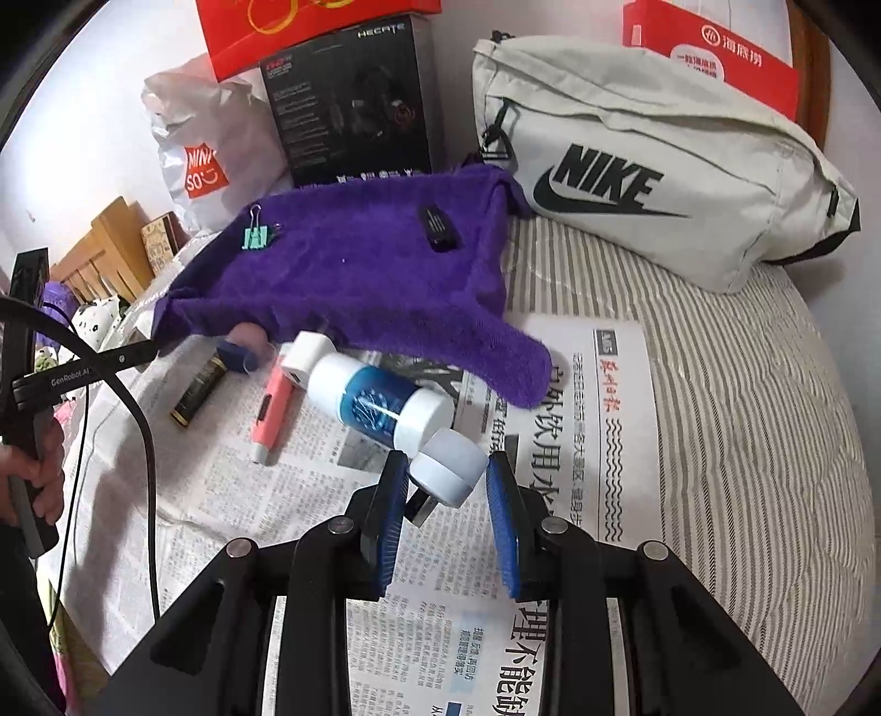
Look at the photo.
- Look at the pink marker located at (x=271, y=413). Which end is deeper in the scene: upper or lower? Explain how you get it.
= Ends: upper (x=288, y=364); lower (x=257, y=462)
Axis, lower to upper (right, down, forward): x=0.08, y=-0.82, z=0.57
Result: upper
